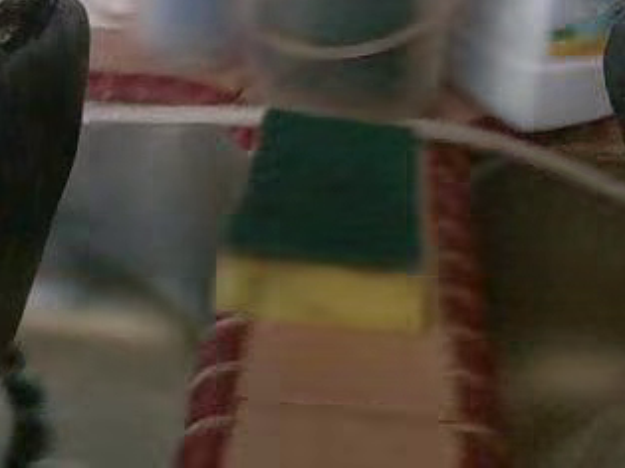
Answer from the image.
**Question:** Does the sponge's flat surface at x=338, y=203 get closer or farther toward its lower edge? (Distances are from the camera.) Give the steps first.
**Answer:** Normal (right, down, forward): x=0.03, y=-0.77, z=-0.63
Result: closer

